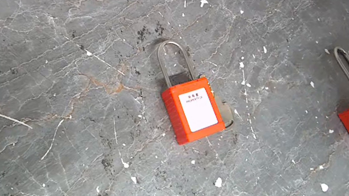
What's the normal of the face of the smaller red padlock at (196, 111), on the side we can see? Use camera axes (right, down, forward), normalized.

(0.41, -0.27, -0.87)

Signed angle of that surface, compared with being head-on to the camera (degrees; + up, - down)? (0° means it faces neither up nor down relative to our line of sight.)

15

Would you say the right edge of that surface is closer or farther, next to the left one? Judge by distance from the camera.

farther

